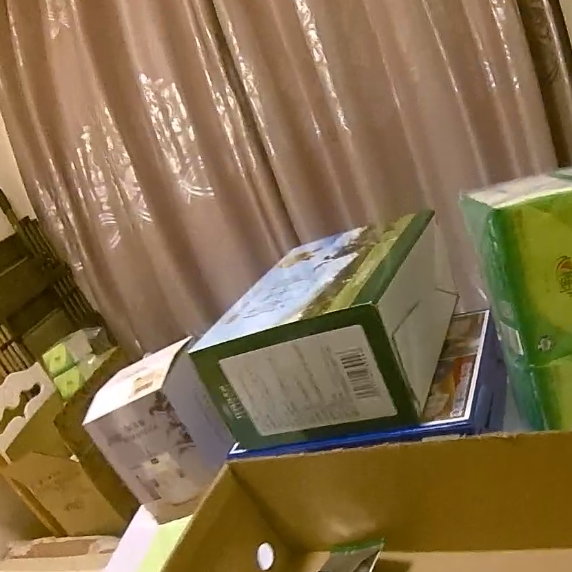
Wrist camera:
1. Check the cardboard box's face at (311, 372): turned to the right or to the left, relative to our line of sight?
Left.
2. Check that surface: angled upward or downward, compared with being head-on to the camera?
Down.
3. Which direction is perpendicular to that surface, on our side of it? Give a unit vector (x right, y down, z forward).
[-0.40, 0.41, -0.82]
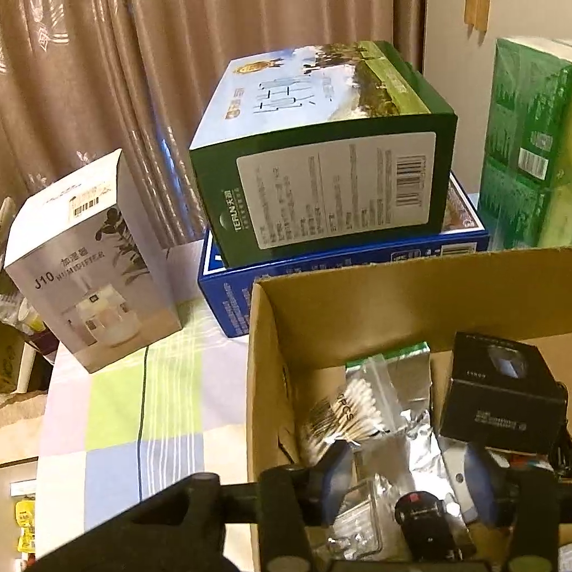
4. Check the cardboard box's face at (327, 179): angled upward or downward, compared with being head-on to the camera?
Down.
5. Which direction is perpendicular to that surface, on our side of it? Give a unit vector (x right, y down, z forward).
[0.05, 0.71, -0.71]
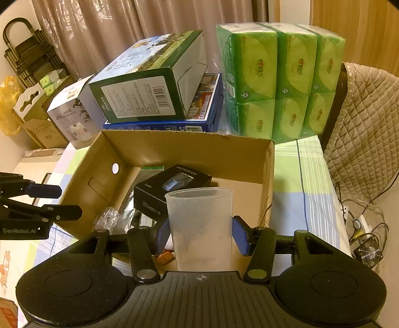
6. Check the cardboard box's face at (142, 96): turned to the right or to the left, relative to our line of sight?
Left.
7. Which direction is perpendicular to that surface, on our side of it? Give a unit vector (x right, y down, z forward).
[-0.20, 0.80, -0.57]
